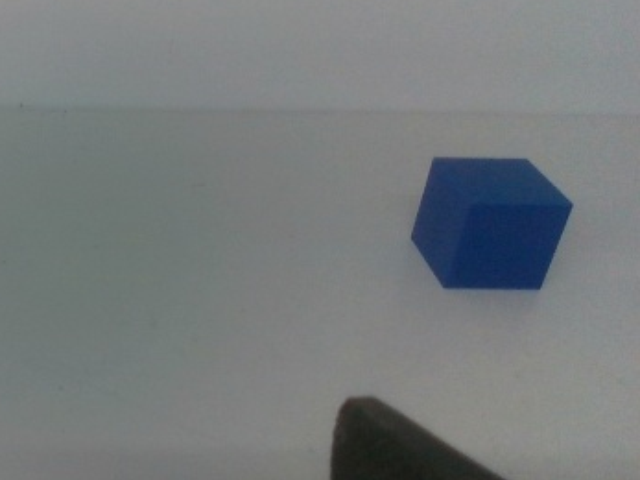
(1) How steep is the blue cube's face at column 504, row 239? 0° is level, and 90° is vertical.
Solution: 85°
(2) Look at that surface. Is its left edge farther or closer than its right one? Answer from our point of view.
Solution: Closer
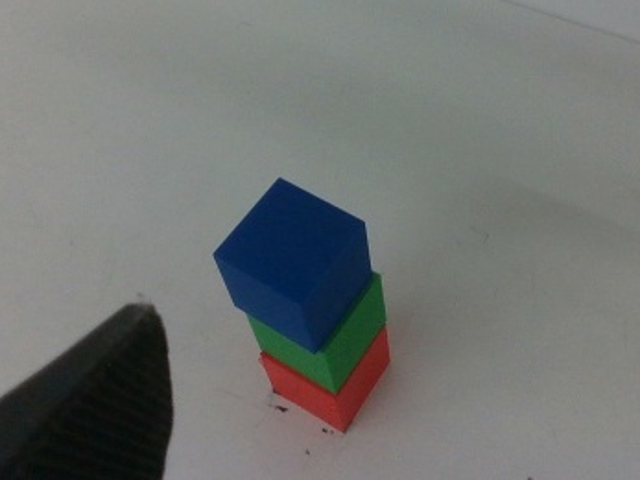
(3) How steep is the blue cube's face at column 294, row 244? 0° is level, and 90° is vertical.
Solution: 3°
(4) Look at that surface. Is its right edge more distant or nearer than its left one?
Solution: Nearer
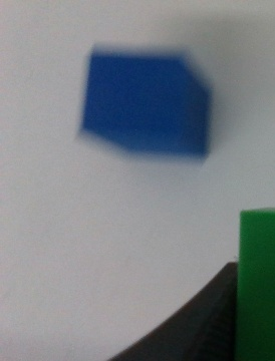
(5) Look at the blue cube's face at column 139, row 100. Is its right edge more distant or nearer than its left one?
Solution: Nearer
